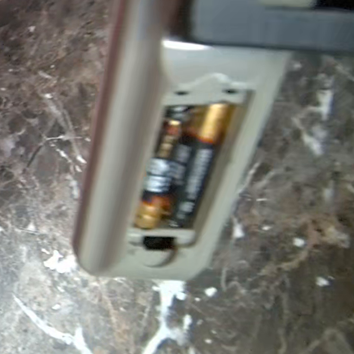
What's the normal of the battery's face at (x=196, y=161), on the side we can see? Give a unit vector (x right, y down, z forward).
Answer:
(0.45, 0.46, -0.77)
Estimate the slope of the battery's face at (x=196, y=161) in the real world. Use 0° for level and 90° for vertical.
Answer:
33°.
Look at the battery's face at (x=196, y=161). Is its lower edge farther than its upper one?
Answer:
Yes.
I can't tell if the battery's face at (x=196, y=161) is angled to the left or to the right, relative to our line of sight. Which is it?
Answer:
Right.
